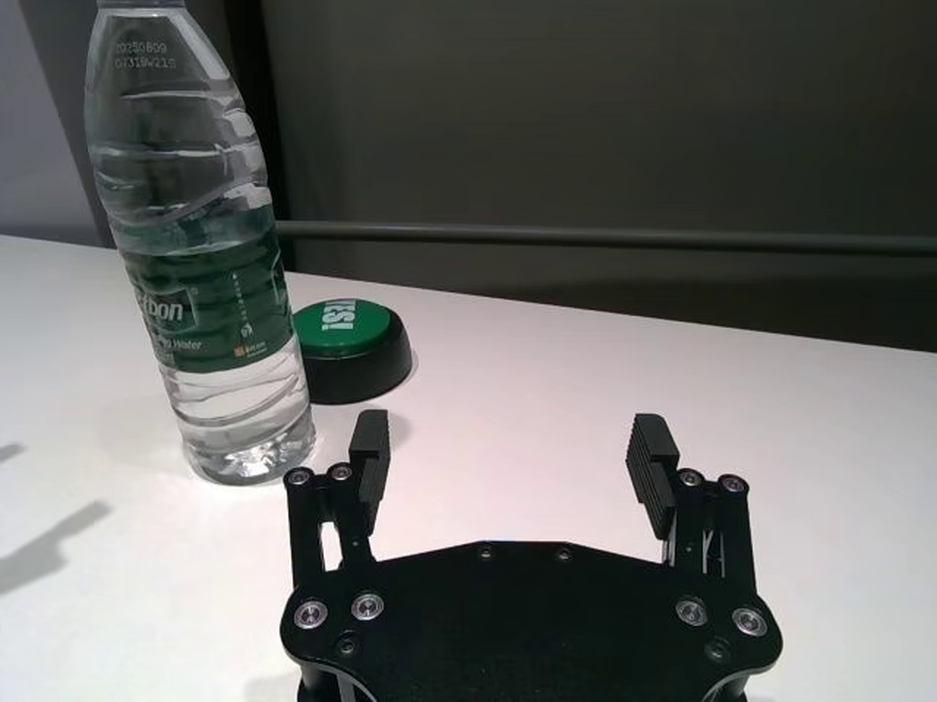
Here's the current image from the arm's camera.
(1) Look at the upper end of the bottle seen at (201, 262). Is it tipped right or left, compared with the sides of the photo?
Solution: Left.
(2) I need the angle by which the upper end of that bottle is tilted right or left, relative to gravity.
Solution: 1° right.
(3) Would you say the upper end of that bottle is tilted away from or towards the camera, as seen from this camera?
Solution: Towards the camera.
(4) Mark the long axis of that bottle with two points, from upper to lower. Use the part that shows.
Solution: (137, 0) and (255, 482)
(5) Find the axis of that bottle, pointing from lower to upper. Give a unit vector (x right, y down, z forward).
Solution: (-0.01, -0.88, -0.48)
